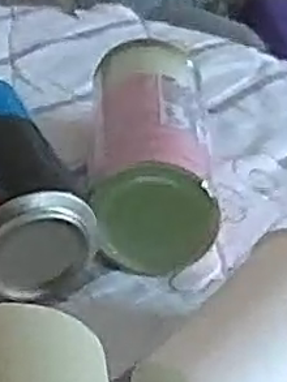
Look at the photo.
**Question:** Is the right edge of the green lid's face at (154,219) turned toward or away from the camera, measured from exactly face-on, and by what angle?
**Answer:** away by 3°

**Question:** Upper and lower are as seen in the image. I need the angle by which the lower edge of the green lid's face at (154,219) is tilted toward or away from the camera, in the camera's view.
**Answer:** away by 33°

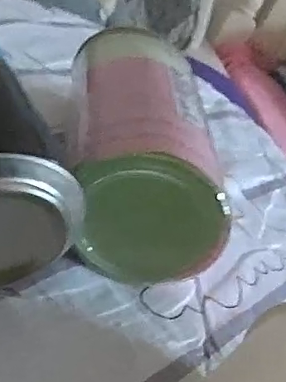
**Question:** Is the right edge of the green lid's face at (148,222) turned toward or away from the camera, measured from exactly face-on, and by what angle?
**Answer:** away by 3°

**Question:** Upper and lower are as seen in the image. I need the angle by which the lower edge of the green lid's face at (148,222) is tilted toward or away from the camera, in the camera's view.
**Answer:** away by 36°

